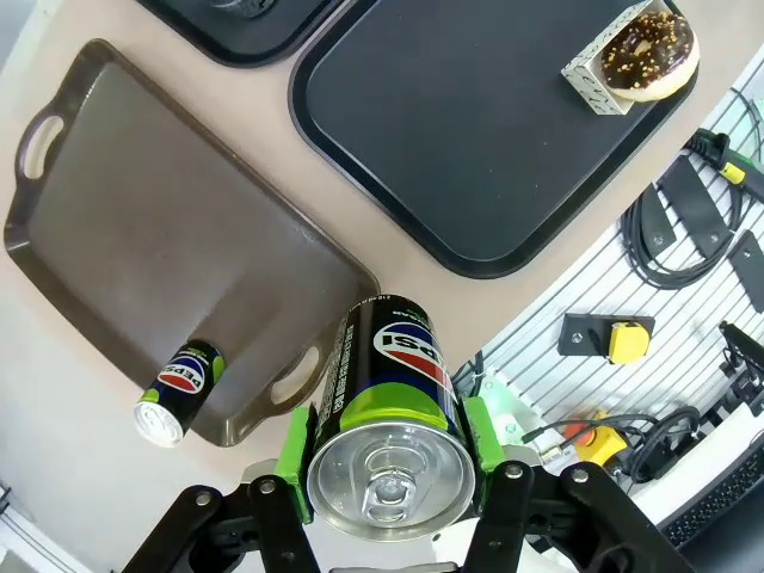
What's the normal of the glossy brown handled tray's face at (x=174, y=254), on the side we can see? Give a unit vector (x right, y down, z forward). (-0.04, 0.37, -0.93)
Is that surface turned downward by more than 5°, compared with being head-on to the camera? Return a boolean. True
